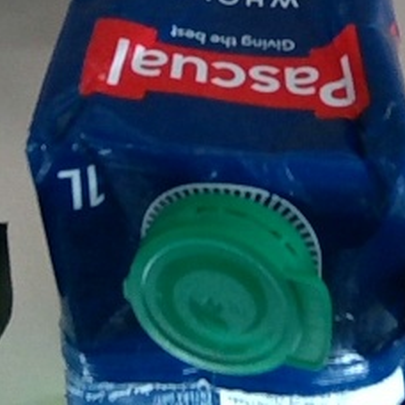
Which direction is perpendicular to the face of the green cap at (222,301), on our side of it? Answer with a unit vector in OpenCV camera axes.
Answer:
x=-0.19, y=0.58, z=-0.79
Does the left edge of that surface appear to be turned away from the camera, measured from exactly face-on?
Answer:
Yes
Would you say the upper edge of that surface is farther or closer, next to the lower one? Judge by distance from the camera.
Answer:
Closer
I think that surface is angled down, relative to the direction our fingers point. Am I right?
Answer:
Yes
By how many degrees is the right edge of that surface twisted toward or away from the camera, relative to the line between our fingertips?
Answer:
Toward by 8 degrees
